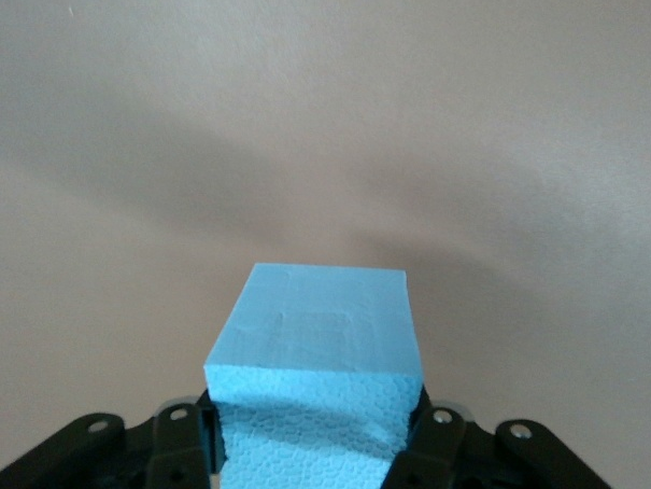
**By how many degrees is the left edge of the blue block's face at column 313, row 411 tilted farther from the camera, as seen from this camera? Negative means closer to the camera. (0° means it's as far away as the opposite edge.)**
7

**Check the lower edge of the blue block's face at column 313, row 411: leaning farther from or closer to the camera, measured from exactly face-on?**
Farther.

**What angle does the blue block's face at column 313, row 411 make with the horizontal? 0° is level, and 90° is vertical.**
4°.

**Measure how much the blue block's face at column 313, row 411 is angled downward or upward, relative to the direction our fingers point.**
15° down.

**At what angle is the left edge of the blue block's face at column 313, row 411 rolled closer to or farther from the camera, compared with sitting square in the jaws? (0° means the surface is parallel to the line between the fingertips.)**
2° farther.

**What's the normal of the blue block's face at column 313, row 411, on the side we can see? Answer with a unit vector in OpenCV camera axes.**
x=-0.08, y=0.37, z=-0.93

